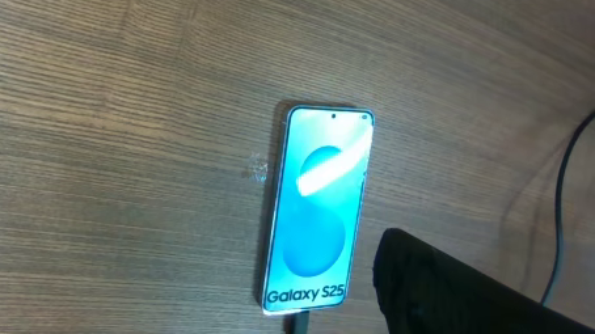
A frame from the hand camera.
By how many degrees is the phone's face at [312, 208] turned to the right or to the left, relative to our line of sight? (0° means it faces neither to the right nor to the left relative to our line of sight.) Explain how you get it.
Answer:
Normal (right, down, forward): [0.53, 0.26, -0.81]
Result: Right by 36 degrees
